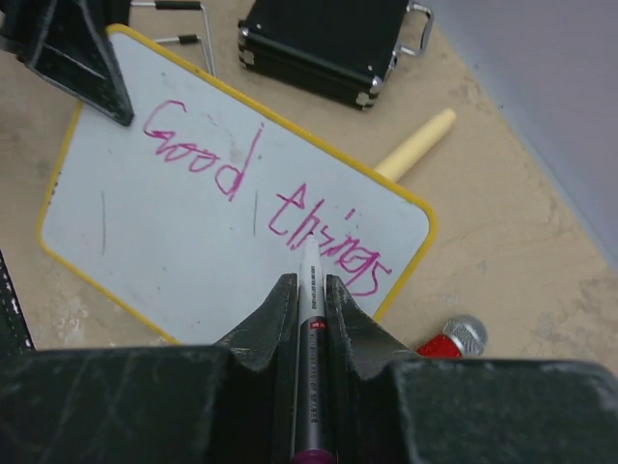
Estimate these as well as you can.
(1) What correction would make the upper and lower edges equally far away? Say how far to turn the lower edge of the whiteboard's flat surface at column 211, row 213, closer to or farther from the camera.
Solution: turn it closer to the camera by 7 degrees
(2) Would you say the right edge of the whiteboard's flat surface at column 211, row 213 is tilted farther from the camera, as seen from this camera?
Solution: no
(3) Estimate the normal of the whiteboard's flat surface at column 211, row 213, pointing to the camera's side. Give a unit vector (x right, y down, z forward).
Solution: x=-0.26, y=0.15, z=-0.95
